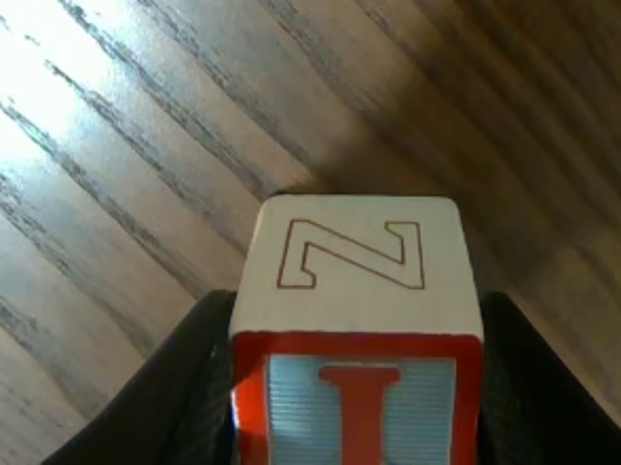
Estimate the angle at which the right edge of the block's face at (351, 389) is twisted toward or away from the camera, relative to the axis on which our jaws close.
Toward by 2°.

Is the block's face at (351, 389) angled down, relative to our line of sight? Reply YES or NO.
YES

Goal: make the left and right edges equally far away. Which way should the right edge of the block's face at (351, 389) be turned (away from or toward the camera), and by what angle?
Turn it away from the camera by 3°.

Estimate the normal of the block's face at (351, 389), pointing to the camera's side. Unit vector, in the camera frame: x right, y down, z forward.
(-0.09, 0.52, -0.85)

